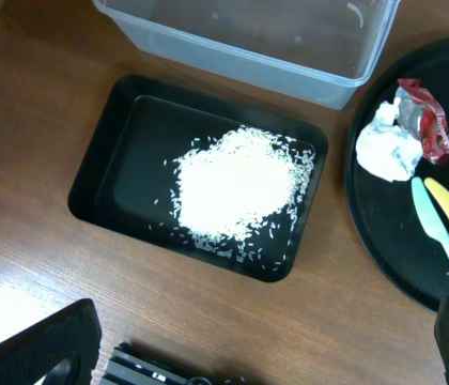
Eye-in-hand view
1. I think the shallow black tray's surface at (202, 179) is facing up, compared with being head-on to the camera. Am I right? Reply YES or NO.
YES
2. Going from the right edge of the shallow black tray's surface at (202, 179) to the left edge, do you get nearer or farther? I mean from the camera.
farther
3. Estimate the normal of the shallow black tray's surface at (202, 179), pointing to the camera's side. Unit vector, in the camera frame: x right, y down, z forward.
(-0.15, -0.16, -0.98)
